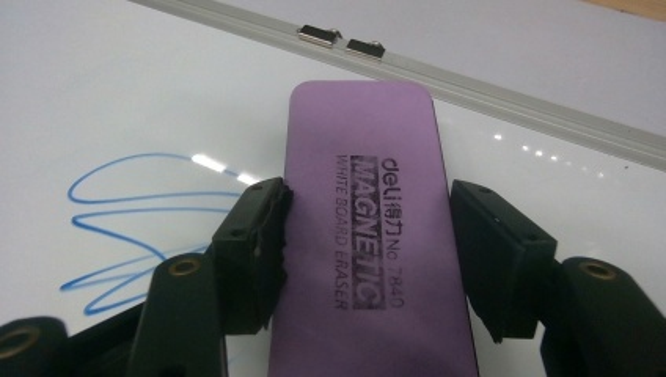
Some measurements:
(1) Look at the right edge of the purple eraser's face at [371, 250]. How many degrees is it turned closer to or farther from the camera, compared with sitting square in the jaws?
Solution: Closer by 1 degree
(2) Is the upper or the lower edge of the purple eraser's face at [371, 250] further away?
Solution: Upper
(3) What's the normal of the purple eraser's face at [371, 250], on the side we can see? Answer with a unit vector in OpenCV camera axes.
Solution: (0.00, -0.41, -0.91)
